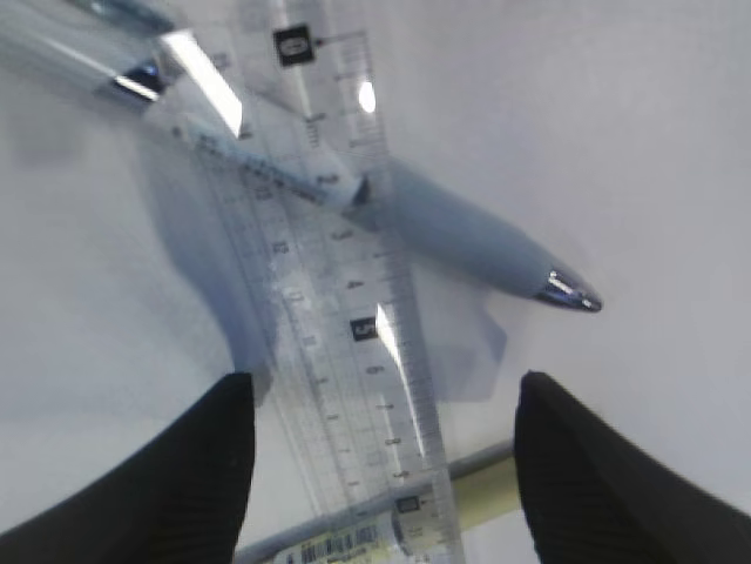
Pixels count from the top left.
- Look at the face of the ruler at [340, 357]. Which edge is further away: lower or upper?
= The lower edge
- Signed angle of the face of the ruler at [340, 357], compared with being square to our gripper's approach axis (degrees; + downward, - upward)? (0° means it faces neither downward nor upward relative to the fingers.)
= 11
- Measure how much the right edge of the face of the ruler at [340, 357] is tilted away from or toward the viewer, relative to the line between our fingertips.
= Toward the viewer by 1°
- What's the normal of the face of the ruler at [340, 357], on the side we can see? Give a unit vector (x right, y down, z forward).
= [-0.02, 0.56, -0.83]
